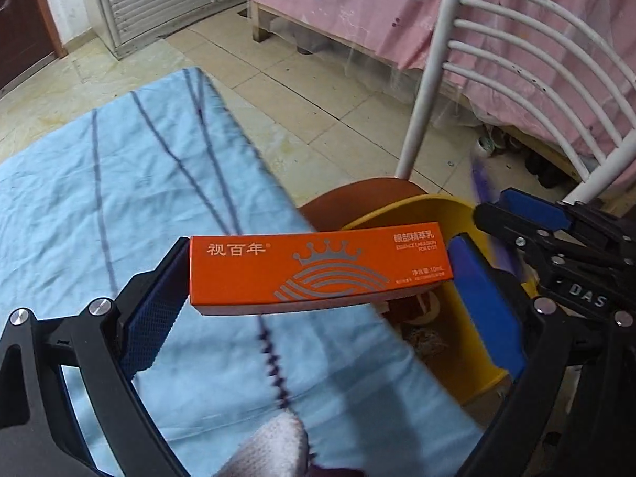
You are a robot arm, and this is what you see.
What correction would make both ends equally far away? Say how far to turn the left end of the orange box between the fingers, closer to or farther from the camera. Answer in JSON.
{"turn": "farther", "degrees": 13}
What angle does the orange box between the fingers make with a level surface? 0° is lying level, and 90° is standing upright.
6 degrees.
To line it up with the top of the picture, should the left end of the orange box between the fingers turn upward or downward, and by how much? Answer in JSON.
{"turn": "up", "degrees": 5}
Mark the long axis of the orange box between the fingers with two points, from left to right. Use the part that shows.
x=187, y=277 and x=449, y=252
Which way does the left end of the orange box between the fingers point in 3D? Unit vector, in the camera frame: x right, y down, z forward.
x=-0.98, y=0.07, z=-0.20
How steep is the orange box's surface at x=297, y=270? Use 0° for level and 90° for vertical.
6 degrees.
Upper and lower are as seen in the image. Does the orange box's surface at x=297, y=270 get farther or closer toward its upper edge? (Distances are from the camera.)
Farther.
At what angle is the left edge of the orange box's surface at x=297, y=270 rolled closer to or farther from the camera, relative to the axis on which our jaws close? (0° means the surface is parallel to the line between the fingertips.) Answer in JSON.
{"direction": "closer", "degrees": 9}
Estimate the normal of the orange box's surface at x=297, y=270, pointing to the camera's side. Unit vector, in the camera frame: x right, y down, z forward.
x=0.16, y=-0.42, z=-0.89
